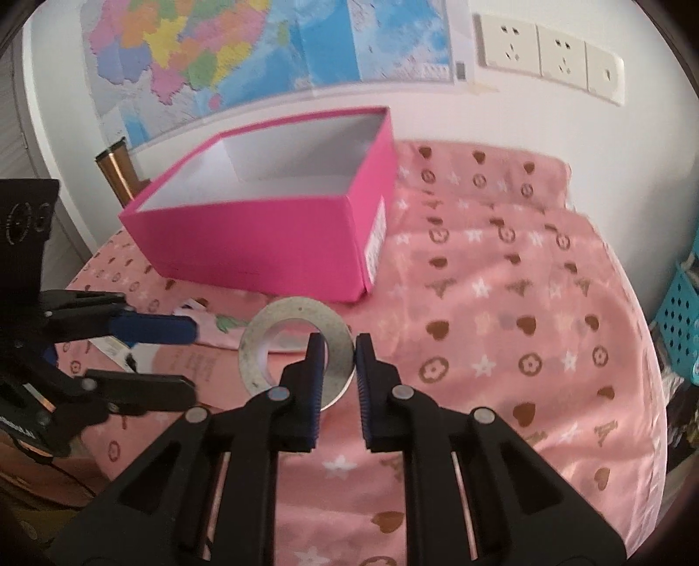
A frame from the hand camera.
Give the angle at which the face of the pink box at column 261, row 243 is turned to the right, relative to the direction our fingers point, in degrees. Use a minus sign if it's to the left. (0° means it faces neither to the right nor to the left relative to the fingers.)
-18

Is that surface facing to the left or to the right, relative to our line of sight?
Left.

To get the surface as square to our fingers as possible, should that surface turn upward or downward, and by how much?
Turn it 35° up.

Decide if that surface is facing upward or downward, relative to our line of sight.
Down.

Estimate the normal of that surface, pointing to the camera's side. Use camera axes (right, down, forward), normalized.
(-0.24, 0.75, -0.61)

